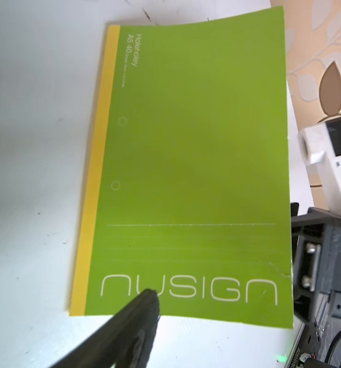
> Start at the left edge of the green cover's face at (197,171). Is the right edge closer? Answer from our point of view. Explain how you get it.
Normal (right, down, forward): x=-0.51, y=-0.19, z=-0.84
Result: Yep
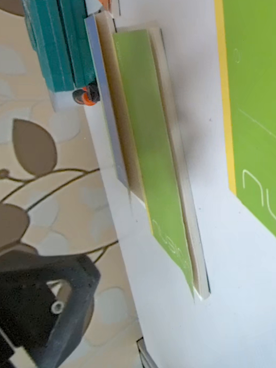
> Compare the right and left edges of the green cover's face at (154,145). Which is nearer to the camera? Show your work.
Normal (right, down, forward): x=-0.93, y=0.33, z=-0.19
Result: Right
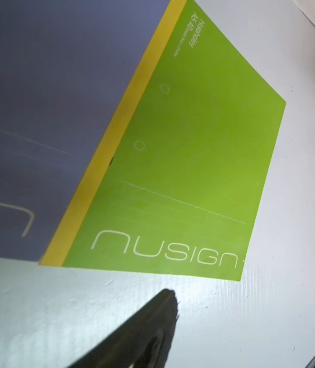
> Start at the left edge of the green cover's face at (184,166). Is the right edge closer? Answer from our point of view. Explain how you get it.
Normal (right, down, forward): x=0.33, y=0.03, z=-0.94
Result: Nope
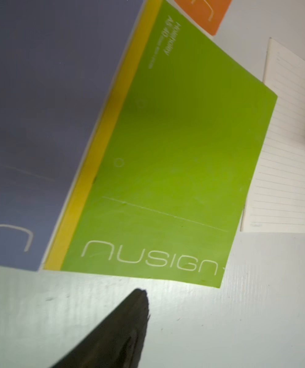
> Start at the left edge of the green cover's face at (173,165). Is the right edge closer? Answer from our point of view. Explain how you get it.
Normal (right, down, forward): x=0.21, y=0.11, z=-0.97
Result: Nope
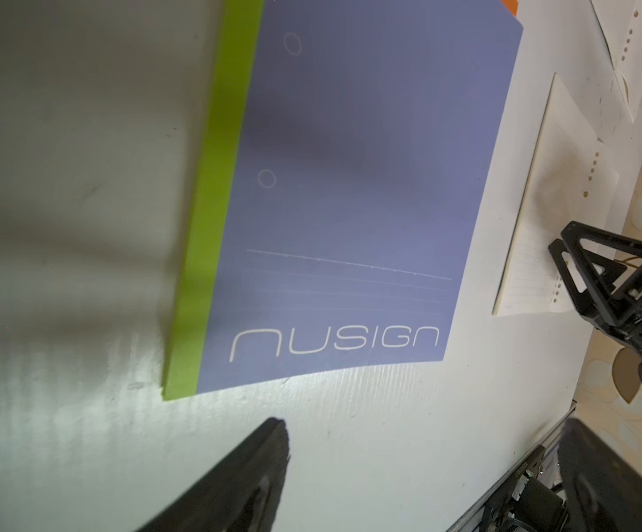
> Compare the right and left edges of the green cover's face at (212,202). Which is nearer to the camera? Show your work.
Normal (right, down, forward): x=0.47, y=0.26, z=-0.85
Result: Left
